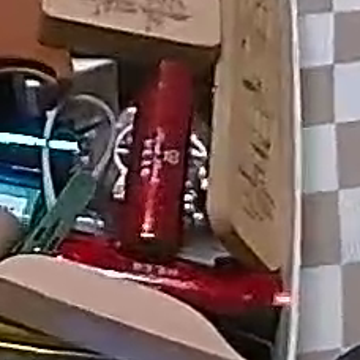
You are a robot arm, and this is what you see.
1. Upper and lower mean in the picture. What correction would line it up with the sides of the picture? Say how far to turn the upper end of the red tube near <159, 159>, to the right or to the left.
turn it 8° to the left
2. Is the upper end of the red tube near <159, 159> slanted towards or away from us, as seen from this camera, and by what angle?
33° away from us
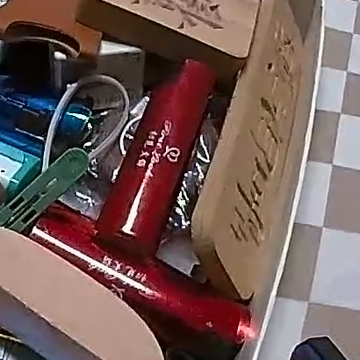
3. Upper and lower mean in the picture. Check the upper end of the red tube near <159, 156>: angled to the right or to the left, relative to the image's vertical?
to the right
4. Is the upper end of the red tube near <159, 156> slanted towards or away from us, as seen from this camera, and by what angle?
32° away from us
